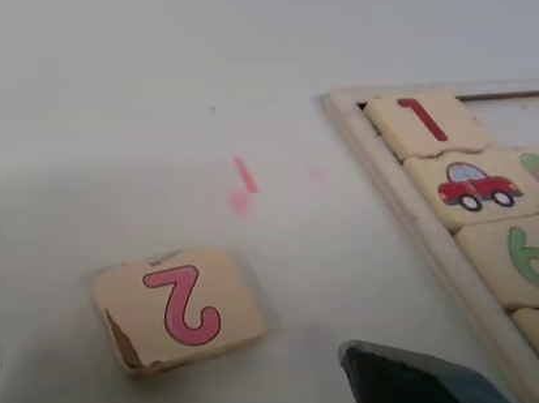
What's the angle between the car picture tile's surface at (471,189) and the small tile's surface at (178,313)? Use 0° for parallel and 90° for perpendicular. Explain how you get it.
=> Normal (right, down, forward): [0.32, -0.67, -0.67]
Other normal: [0.30, -0.70, -0.65]
Result: 2 deg
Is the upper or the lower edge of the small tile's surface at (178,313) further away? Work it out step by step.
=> Normal (right, down, forward): [0.30, -0.70, -0.65]
Result: the upper edge
